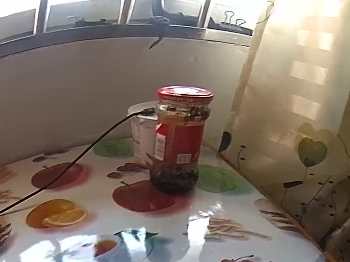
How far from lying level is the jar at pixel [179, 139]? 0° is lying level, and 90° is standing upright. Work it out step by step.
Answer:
Ends: lower [171, 193]; upper [189, 86]
Axis, upper to lower (right, down, forward): x=-0.11, y=0.95, z=0.30
Up: x=0.09, y=-0.94, z=-0.32
Result: 88 deg
